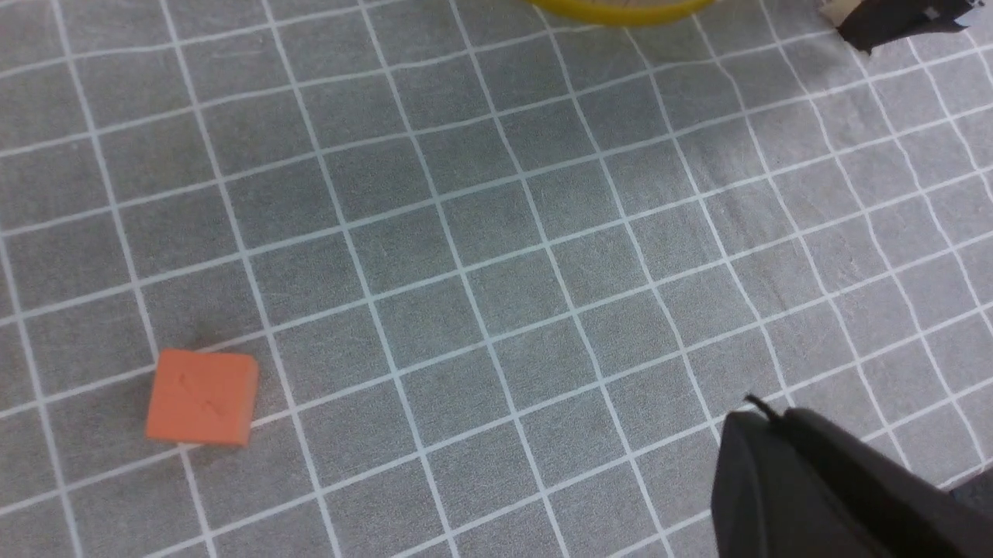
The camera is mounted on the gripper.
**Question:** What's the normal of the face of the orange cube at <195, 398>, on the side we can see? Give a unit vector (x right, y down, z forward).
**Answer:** [0.28, -0.26, -0.92]

